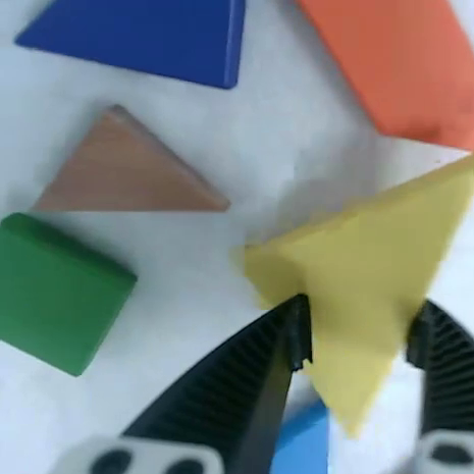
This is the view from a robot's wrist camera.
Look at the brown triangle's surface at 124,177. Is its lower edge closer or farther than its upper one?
farther
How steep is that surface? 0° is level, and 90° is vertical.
1°
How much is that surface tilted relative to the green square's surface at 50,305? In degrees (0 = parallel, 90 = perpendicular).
2°
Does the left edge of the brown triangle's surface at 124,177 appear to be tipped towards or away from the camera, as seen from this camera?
away from the camera
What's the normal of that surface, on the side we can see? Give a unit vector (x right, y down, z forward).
x=-0.21, y=0.50, z=-0.84
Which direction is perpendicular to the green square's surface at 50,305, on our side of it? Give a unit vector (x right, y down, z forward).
x=-0.20, y=0.48, z=-0.86
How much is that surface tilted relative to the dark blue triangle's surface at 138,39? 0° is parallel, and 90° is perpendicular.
4°
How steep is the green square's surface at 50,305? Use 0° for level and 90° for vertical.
1°
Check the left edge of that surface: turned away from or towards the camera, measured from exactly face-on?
away from the camera
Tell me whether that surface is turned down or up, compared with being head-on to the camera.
down
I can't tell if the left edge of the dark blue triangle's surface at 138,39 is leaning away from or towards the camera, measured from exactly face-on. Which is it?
away from the camera
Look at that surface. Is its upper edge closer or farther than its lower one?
closer
